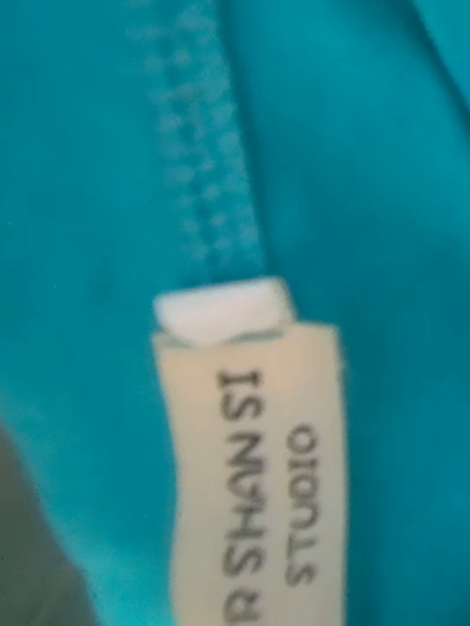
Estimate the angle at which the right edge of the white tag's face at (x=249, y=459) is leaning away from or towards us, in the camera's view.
13° towards us.
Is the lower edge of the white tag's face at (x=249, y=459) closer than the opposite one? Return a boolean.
False
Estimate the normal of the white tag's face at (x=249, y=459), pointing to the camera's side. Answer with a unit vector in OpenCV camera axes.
[-0.22, 0.57, -0.79]
